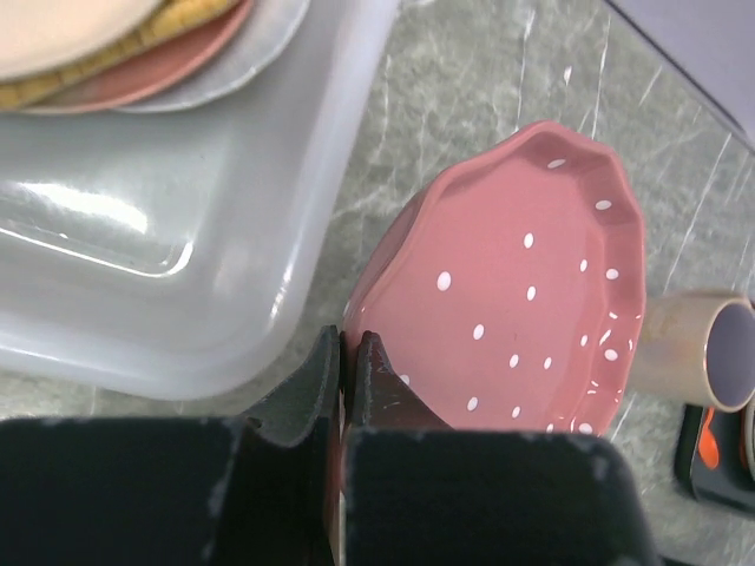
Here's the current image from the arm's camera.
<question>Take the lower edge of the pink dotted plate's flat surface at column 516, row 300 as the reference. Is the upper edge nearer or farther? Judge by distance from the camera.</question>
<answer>Nearer.</answer>
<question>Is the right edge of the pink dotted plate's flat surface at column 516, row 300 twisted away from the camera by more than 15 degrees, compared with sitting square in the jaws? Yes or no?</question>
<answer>Yes.</answer>
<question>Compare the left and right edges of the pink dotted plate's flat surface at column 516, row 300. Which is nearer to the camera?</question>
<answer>The left edge.</answer>
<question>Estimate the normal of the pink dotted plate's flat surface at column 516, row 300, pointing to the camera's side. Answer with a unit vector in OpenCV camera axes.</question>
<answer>[0.48, 0.15, -0.86]</answer>
